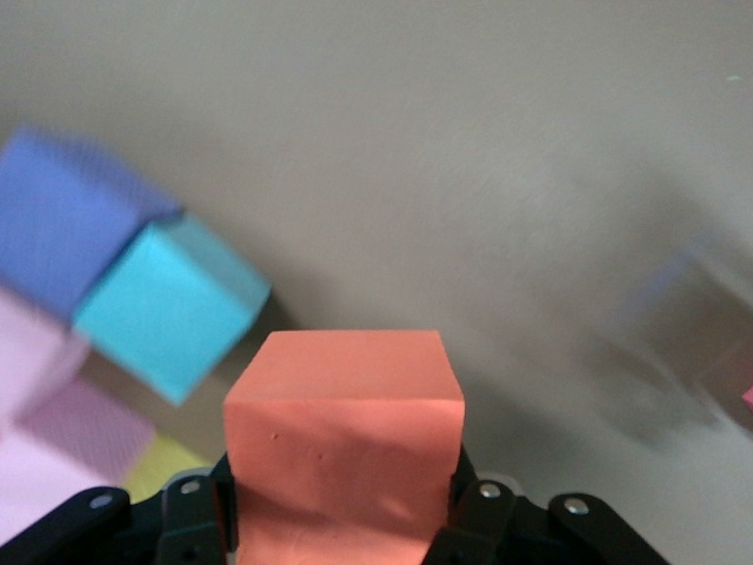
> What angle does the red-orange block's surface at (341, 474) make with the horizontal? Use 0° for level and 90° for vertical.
4 degrees.
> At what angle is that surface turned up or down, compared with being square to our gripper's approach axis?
8 degrees down.
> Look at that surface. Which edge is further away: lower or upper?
The lower edge.
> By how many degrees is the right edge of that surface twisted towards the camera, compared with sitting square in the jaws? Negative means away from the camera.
-2
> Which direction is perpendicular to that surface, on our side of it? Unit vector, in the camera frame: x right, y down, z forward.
[0.03, 0.21, -0.98]
